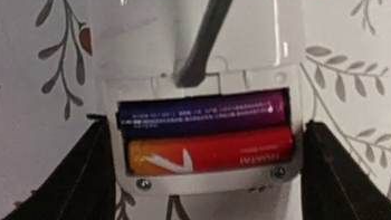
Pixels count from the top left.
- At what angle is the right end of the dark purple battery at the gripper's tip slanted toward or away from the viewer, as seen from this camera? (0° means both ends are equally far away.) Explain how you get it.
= Ends: right [288, 106]; left [118, 122]
Axis, left to right (right, down, forward): [1.00, -0.09, -0.02]
Result: 0°
